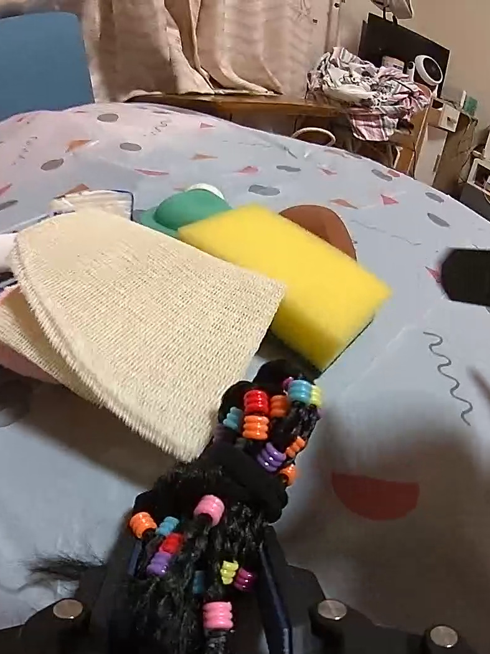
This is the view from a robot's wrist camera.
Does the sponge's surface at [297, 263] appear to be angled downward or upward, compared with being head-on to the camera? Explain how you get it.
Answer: Normal (right, down, forward): [0.18, -0.68, -0.71]
Result: Upward.
